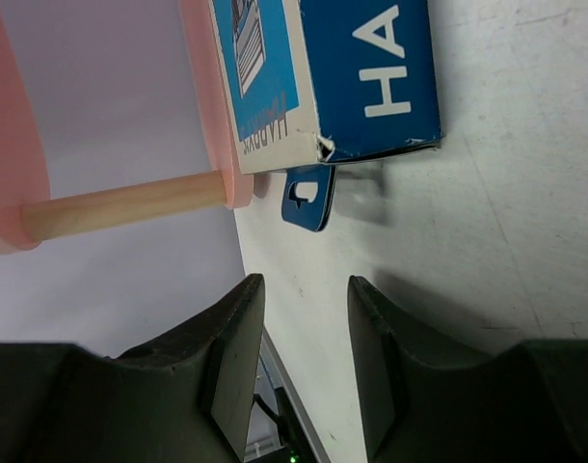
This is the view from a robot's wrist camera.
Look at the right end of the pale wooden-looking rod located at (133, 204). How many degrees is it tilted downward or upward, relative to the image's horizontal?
12° up
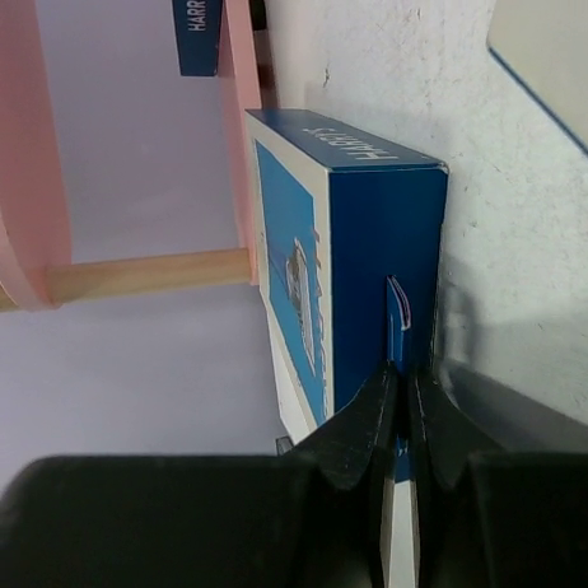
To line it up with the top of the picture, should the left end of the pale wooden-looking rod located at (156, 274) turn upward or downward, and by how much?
Turn it 6° up
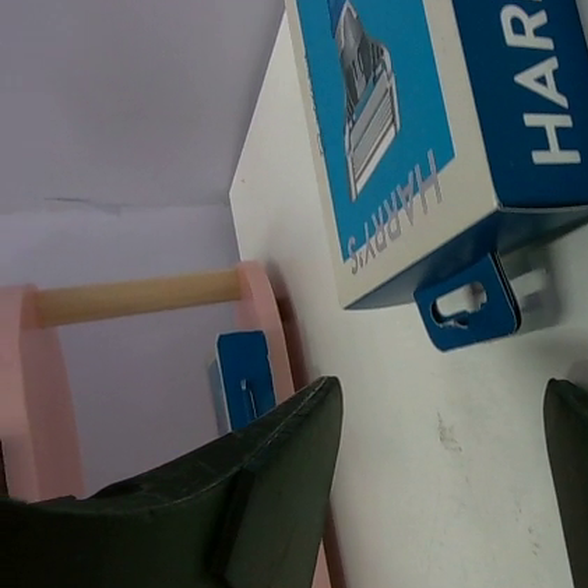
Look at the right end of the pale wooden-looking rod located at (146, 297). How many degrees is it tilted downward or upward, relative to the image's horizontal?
7° up
